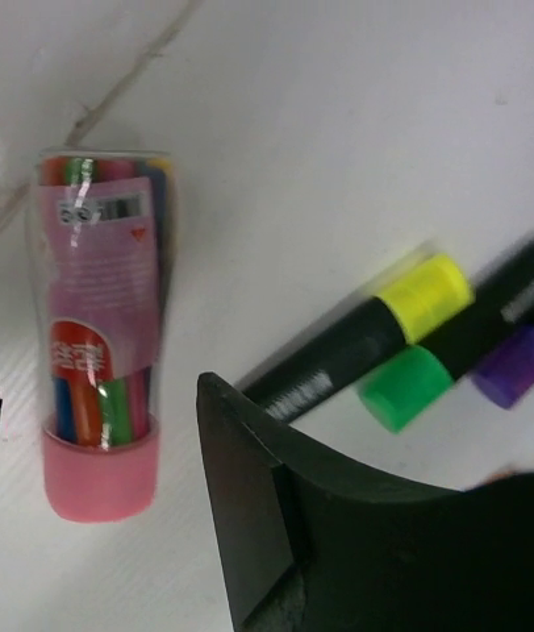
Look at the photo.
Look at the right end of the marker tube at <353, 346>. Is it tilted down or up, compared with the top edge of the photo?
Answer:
up
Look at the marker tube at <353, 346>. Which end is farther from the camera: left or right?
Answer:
right
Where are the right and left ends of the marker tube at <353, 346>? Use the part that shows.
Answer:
<462, 271> and <258, 413>
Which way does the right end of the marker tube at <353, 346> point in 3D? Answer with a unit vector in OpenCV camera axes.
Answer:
(0.79, -0.57, 0.21)
